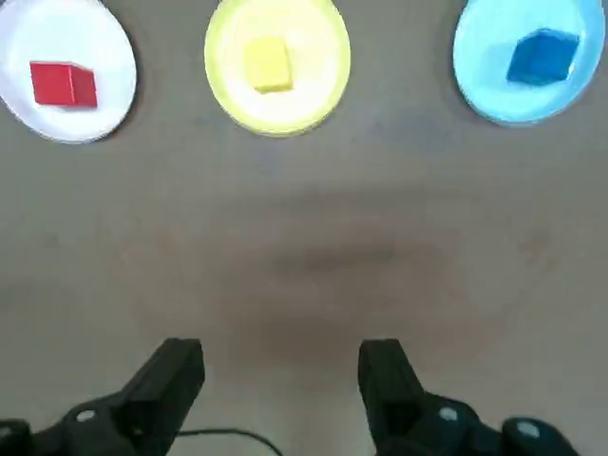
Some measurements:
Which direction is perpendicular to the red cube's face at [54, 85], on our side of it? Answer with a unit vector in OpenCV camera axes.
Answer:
x=-0.03, y=0.26, z=-0.97
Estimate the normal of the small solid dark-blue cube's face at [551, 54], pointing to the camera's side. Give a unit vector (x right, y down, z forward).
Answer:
x=-0.02, y=0.23, z=-0.97
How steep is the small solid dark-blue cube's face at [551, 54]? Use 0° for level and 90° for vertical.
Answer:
1 degree
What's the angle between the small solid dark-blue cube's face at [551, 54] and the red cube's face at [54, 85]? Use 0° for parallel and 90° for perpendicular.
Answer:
2 degrees
